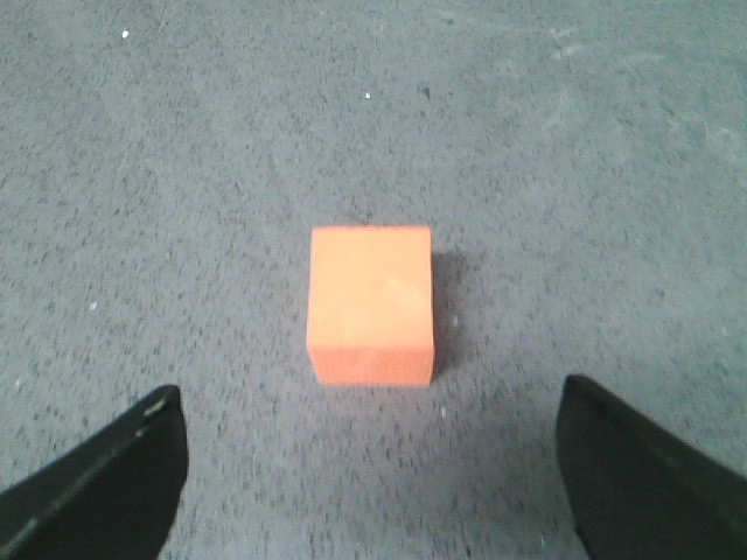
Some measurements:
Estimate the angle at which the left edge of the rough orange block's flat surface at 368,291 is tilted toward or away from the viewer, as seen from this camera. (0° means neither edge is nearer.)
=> 2 deg away
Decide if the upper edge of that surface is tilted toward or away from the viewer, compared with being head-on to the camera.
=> away
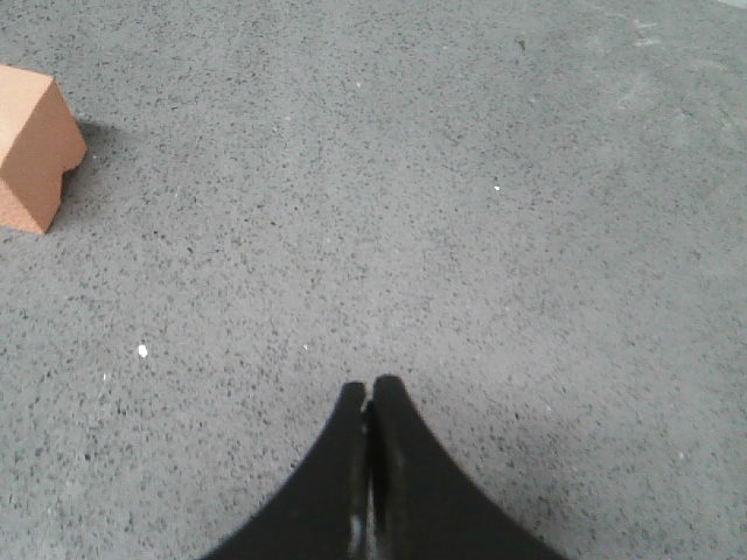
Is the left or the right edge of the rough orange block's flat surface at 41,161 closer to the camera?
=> left
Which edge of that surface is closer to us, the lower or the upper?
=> upper
